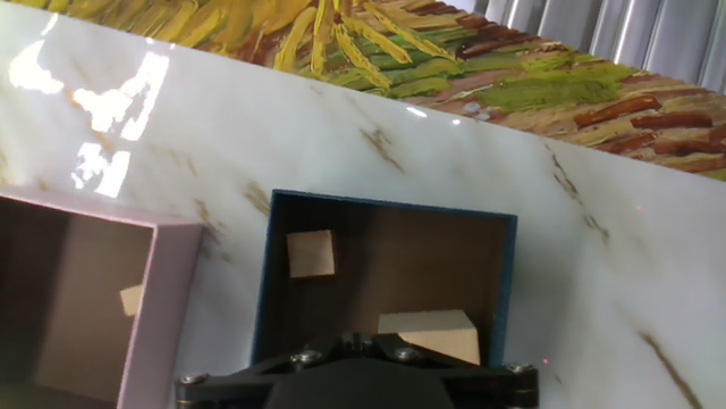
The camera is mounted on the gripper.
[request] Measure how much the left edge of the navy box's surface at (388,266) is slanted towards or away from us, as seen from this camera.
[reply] away by 1°
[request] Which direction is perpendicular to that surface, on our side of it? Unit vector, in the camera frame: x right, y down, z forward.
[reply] (-0.07, -0.01, -1.00)
